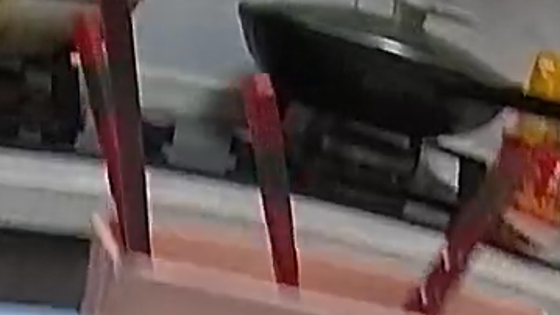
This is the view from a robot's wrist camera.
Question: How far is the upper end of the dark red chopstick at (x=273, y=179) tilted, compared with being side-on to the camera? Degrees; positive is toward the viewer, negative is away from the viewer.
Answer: 29

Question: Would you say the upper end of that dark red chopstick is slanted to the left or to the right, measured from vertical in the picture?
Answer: to the left

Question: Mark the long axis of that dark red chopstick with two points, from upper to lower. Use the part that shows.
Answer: (x=255, y=74) and (x=288, y=286)

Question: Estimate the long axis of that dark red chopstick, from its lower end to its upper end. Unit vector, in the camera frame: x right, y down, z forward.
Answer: (-0.10, -0.88, -0.47)

